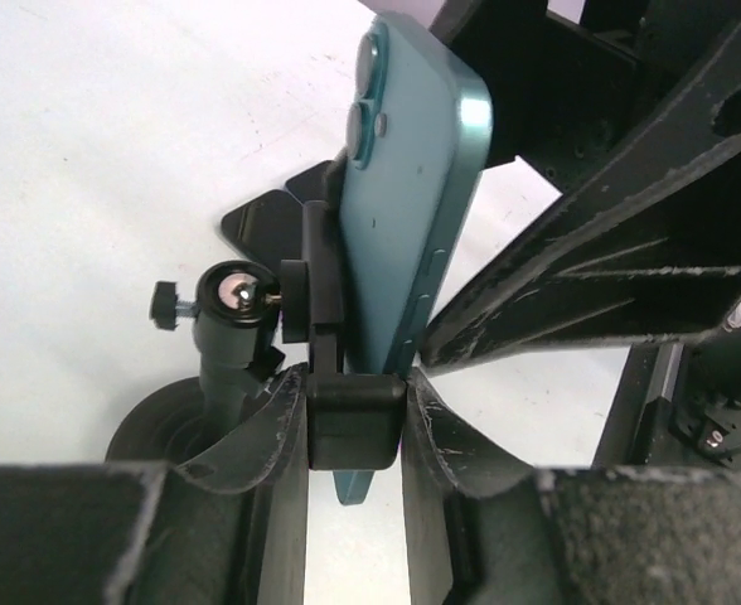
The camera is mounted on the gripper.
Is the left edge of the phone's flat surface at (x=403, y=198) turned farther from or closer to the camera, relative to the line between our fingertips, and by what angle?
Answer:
71° farther
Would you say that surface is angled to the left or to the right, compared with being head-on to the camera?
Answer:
Left
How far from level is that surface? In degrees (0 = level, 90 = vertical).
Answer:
85°
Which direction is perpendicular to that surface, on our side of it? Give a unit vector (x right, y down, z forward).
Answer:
(-0.94, 0.03, -0.33)
